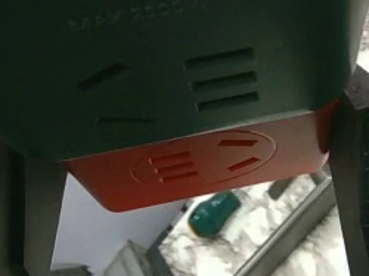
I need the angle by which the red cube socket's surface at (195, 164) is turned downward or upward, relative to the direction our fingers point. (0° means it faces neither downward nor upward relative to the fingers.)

down by 6°

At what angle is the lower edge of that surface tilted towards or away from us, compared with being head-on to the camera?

away by 71°

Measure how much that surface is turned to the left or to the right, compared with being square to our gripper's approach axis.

right by 9°

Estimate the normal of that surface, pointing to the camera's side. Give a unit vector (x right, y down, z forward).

[0.13, 0.92, -0.36]

